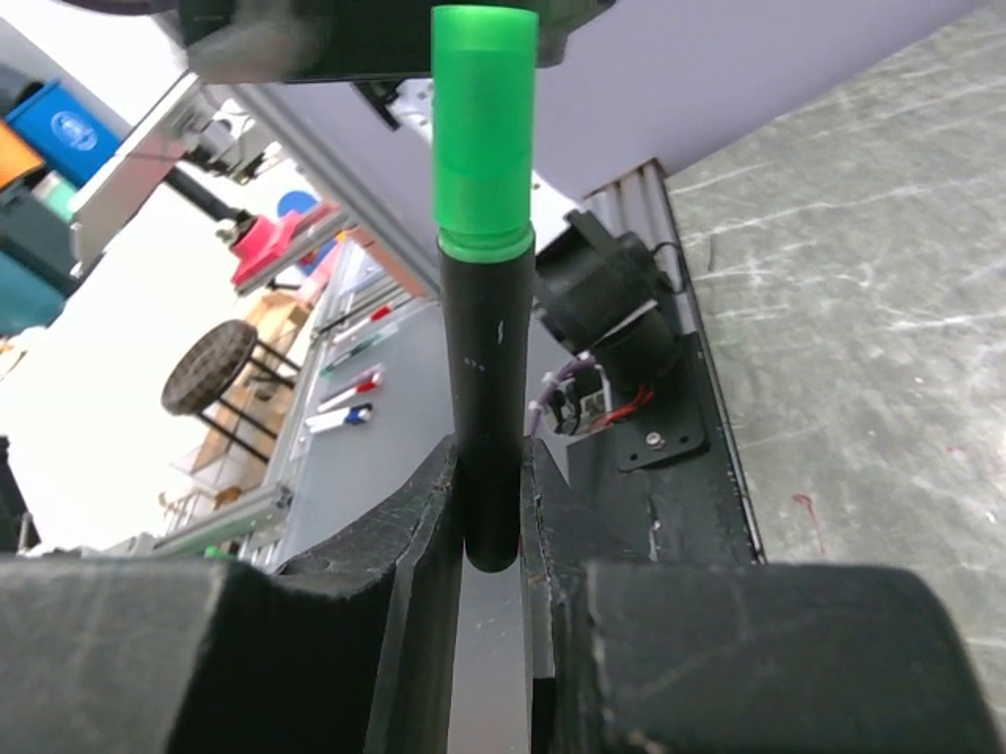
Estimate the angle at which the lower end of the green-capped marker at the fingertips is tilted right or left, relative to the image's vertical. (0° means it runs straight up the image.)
0°.
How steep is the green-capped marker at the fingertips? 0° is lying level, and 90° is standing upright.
52°.
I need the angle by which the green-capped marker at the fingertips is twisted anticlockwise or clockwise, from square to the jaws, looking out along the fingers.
Clockwise by 2°.
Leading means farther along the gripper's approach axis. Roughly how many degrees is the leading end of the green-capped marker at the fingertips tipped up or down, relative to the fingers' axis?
Up by 73°.
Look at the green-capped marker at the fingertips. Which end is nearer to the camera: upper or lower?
Upper.
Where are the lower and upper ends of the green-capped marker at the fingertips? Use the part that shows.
(x=487, y=571) and (x=484, y=6)
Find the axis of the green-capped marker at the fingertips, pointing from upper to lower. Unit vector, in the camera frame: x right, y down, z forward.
(-0.01, 0.84, 0.55)
